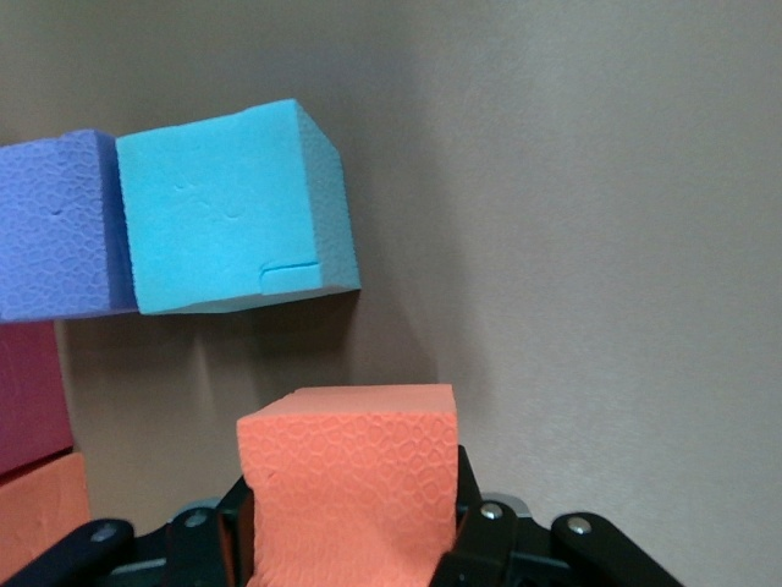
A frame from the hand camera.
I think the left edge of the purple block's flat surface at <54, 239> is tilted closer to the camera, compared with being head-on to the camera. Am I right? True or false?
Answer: False
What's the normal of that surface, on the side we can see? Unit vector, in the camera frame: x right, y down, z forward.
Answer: (-0.12, -0.01, -0.99)
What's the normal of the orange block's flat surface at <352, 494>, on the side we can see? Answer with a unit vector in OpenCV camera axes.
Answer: (-0.11, -0.01, -0.99)
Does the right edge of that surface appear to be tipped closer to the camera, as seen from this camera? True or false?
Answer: True
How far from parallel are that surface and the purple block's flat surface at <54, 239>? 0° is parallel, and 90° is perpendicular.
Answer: 0°
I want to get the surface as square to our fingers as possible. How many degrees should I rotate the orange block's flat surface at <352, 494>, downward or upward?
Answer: Turn it 7° downward
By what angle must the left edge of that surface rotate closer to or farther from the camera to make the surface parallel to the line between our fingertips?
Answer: Turn it 7° closer to the camera
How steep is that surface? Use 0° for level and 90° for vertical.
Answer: 1°
